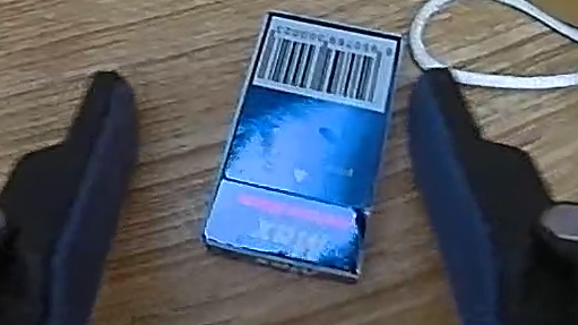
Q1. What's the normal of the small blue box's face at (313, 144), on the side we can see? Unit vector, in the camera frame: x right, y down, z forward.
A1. x=-0.01, y=-0.27, z=-0.96

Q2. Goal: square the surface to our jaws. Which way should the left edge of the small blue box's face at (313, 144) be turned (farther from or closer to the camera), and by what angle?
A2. Turn it 2 degrees closer to the camera

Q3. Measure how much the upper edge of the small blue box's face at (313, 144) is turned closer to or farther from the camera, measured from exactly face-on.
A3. 17 degrees farther from the camera

